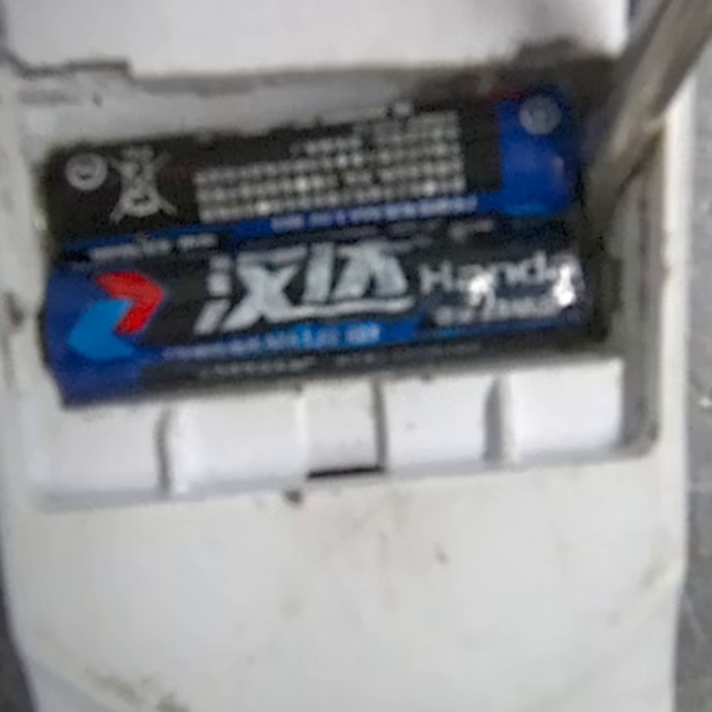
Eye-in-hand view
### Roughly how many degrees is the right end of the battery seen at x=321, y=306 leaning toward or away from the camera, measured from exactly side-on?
2° away from the camera

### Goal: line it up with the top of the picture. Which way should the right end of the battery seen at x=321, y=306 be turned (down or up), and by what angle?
Turn it 7° down

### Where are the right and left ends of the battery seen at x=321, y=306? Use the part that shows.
x=591, y=270 and x=43, y=342

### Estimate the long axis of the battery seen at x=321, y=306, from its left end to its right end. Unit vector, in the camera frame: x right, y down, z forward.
(0.99, -0.13, 0.06)

